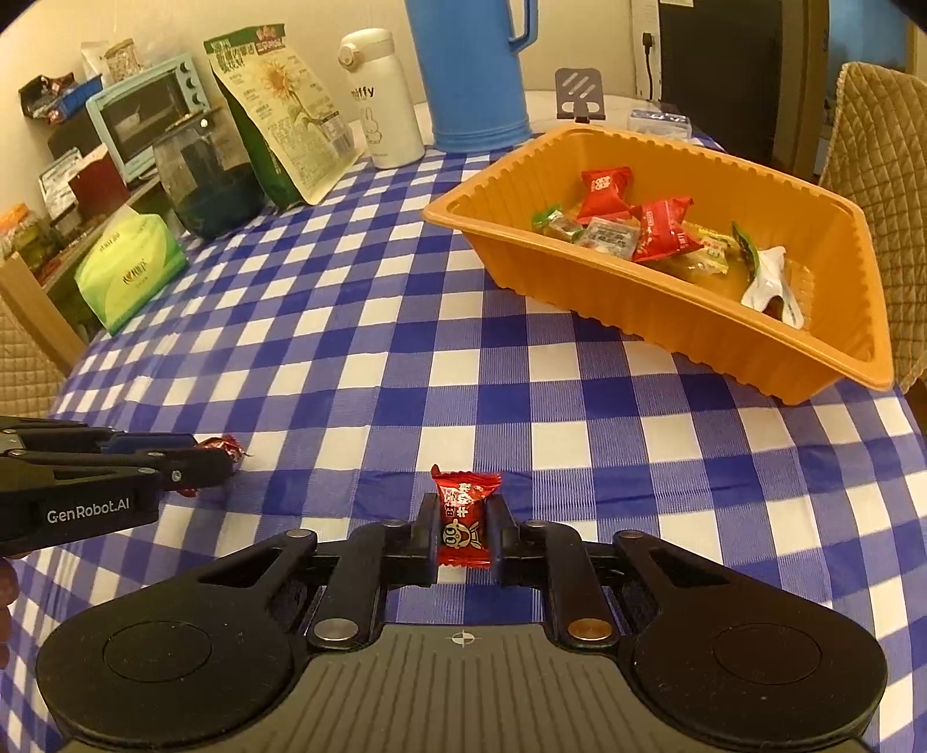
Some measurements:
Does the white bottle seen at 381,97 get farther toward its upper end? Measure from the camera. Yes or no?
No
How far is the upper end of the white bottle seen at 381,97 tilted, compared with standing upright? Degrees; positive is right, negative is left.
-1
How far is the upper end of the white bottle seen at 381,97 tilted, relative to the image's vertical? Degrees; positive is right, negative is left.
-17
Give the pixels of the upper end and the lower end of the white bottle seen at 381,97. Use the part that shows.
361,30 and 401,165
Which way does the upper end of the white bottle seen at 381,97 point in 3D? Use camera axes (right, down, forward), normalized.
(-0.19, -0.64, -0.74)
